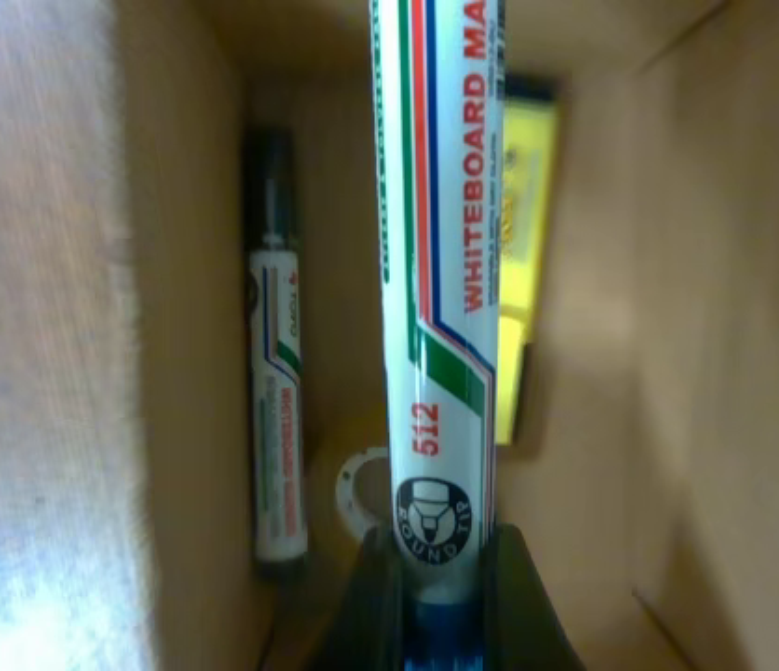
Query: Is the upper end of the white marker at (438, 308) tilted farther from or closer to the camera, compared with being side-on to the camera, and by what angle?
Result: Closer by 16 deg
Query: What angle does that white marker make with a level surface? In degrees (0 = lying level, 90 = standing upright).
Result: 9 deg
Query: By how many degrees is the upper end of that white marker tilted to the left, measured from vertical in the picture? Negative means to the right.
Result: 0
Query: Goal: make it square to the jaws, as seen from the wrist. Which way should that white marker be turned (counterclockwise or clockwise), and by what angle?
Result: 0 deg
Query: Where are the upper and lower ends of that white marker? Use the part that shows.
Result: (436, 0) and (440, 604)
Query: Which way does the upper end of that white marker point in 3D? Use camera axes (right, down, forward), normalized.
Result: (-0.03, -0.96, -0.26)
